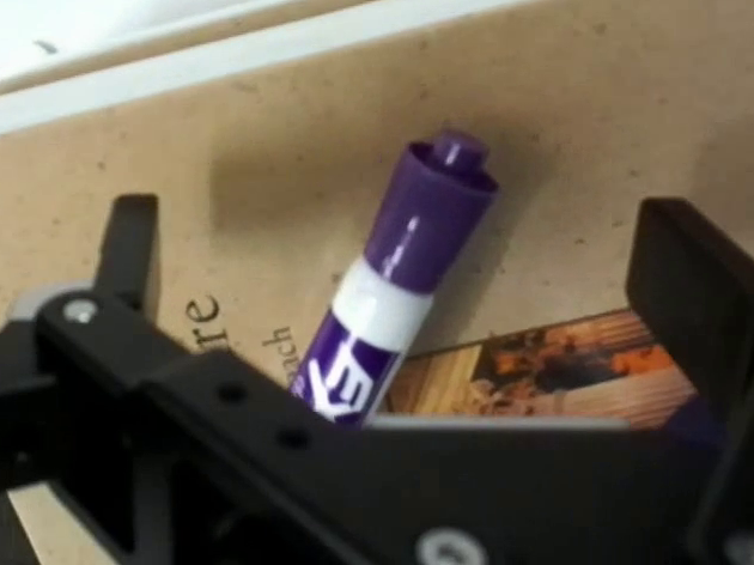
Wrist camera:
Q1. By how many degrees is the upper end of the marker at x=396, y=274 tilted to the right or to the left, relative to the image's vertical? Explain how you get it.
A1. Ends: upper x=465, y=134; lower x=326, y=417
Result: 26° right

